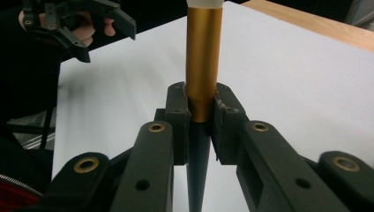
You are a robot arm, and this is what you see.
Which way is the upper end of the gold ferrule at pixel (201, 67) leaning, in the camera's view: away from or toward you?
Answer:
Toward me
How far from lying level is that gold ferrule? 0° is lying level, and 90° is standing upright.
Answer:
65 deg
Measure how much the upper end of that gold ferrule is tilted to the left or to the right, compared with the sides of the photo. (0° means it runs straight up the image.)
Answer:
To the right by 4 deg
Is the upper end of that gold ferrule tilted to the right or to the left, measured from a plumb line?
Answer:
To the right
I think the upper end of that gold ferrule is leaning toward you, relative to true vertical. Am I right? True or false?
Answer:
False
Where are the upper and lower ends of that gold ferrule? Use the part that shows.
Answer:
(205, 8) and (198, 121)
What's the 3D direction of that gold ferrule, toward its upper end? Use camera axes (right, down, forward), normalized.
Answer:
x=0.04, y=-0.91, z=-0.41
